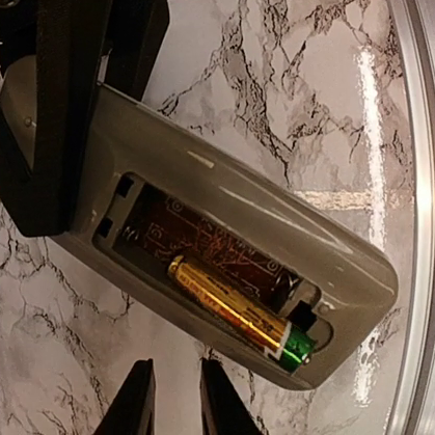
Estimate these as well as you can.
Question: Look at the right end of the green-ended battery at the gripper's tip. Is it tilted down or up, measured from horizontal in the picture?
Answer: Down.

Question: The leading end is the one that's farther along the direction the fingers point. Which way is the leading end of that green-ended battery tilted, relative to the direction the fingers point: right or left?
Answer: Left.

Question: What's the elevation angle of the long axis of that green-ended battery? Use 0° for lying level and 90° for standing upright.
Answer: 2 degrees.

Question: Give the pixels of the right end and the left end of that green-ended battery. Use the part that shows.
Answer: <308, 362> and <172, 260>

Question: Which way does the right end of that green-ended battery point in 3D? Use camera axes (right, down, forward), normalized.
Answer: [0.80, 0.58, -0.15]

